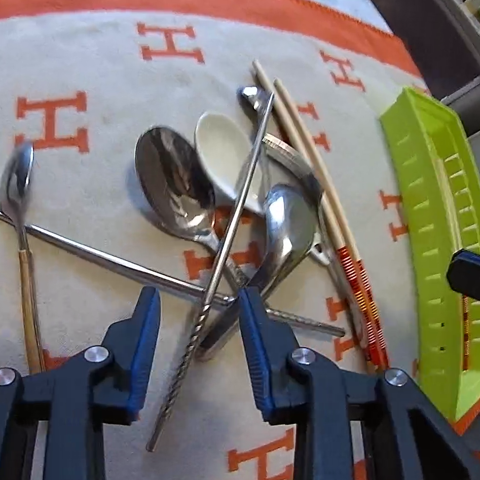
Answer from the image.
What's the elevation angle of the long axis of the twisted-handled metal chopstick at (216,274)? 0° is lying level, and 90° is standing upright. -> 5 degrees
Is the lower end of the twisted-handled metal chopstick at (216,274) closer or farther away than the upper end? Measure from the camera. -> closer
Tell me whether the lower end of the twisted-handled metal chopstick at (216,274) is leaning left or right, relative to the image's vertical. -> left
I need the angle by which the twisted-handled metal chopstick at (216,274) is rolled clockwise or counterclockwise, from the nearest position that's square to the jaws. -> 22 degrees clockwise
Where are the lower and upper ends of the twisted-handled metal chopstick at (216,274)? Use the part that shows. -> (150,451) and (273,92)
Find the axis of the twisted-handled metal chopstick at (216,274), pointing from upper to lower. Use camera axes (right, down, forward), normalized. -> (-0.29, 0.93, -0.24)
